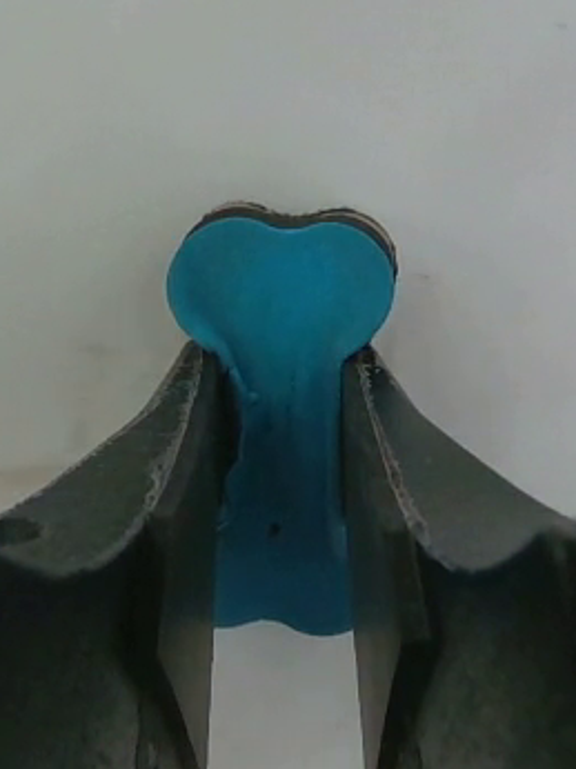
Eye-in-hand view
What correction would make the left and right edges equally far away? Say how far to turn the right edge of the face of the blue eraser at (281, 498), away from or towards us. 0 deg
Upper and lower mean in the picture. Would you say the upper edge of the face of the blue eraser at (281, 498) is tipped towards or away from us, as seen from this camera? towards
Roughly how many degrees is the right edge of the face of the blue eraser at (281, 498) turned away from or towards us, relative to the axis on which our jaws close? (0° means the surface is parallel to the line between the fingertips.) 0 deg
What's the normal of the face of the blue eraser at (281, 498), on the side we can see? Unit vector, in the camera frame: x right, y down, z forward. x=0.00, y=0.32, z=-0.95
